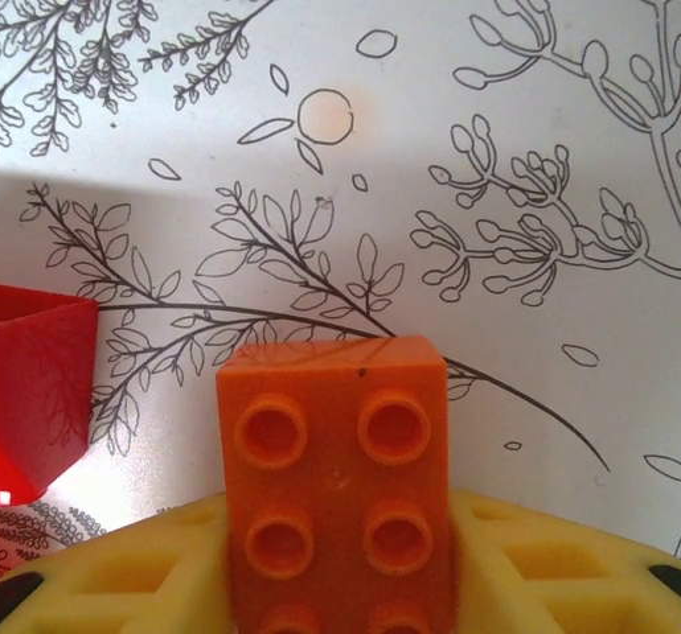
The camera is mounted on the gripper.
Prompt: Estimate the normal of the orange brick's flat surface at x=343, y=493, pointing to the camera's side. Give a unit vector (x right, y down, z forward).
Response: (0.01, 0.13, -0.99)

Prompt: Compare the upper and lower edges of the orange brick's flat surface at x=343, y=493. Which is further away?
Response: the lower edge

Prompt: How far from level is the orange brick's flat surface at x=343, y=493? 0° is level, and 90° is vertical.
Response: 2 degrees

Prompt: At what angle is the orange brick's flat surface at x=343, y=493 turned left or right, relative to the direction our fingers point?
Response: 0 degrees

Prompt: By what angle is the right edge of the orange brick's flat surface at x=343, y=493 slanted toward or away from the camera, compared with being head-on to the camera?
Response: 1 degree away from the camera

